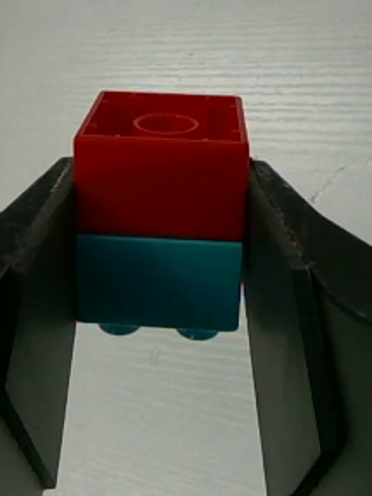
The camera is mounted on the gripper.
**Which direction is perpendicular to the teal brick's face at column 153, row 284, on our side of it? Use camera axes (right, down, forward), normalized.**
[-0.01, 0.48, -0.88]

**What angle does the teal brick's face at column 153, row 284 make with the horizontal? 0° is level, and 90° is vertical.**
39 deg.

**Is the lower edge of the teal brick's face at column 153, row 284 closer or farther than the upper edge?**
Farther.

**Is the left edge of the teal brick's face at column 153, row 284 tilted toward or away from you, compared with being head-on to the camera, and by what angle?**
Away by 4 deg.

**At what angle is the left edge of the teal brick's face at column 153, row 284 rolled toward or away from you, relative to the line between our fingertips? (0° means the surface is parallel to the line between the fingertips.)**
Away by 2 deg.

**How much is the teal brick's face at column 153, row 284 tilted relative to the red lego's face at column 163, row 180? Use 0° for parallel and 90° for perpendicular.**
5 deg.

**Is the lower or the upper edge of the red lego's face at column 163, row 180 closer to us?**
Upper.

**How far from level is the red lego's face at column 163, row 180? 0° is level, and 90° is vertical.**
34 deg.

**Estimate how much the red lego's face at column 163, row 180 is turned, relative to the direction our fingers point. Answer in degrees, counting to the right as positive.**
-3

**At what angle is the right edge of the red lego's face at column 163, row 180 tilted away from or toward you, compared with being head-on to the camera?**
Toward by 3 deg.

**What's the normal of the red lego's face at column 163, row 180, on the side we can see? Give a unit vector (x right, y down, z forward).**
[-0.02, 0.39, -0.92]

